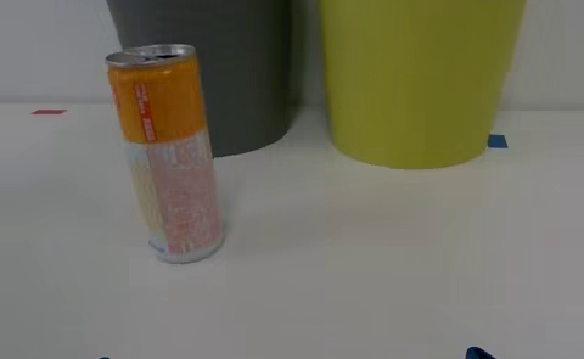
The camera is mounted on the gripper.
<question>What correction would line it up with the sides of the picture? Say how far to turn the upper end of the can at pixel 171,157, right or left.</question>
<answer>Turn it right by 9°</answer>
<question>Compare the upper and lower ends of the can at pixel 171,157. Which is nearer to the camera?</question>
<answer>The upper end</answer>
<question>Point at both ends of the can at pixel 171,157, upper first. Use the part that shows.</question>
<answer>154,44 and 188,262</answer>
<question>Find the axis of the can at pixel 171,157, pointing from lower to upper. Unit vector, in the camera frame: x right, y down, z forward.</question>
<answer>[-0.02, -0.90, -0.43]</answer>
